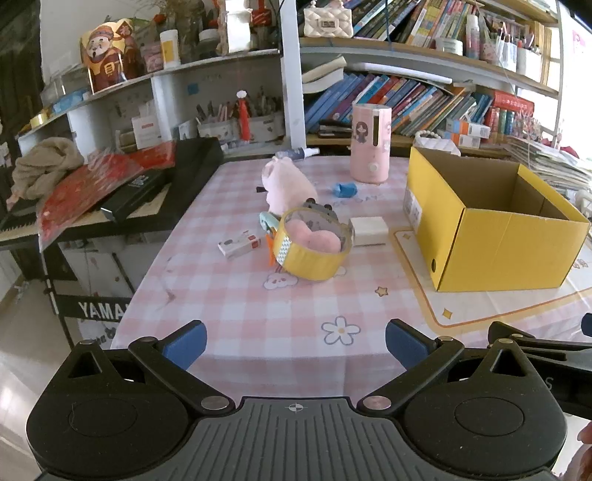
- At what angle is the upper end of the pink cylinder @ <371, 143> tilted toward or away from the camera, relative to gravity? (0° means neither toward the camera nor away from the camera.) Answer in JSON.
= {"direction": "away", "degrees": 2}
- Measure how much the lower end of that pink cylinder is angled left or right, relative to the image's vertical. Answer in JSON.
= {"direction": "left", "degrees": 1}
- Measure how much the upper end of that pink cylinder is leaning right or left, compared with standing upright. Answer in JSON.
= {"direction": "left", "degrees": 1}
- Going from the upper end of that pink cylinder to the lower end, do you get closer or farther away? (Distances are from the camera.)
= Farther away
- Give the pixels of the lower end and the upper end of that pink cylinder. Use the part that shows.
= <369, 183> and <371, 104>
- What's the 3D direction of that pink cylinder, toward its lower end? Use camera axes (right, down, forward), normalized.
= [0.07, 0.83, 0.55]
